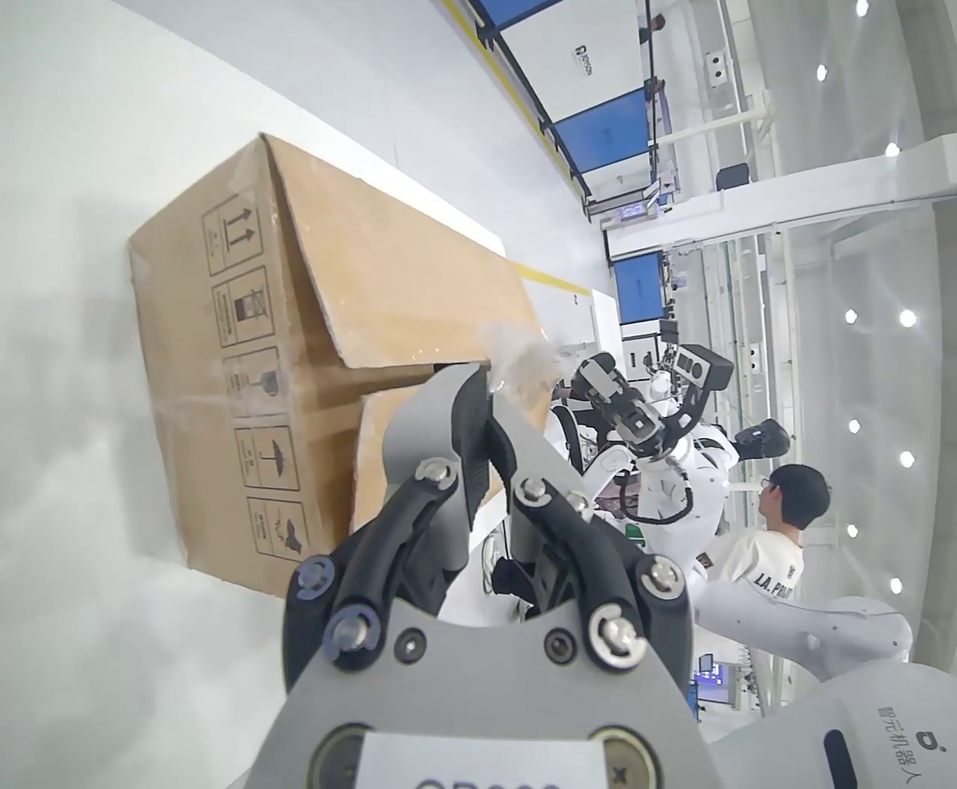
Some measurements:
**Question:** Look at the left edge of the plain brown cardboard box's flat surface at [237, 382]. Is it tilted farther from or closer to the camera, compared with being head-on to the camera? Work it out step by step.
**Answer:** Normal (right, down, forward): x=-0.45, y=0.14, z=-0.88
Result: Farther

